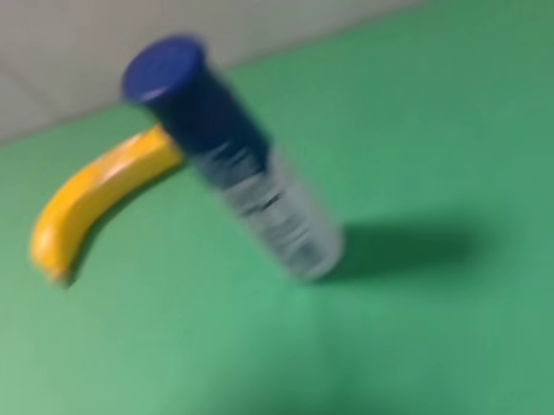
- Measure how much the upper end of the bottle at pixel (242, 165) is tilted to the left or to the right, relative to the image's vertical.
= 39 deg left.
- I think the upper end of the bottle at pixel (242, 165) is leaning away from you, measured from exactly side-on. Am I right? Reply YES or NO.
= NO
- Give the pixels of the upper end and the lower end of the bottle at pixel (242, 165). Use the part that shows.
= (146, 47) and (328, 271)
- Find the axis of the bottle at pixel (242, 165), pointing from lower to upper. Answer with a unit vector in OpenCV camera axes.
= x=-0.48, y=-0.60, z=-0.64
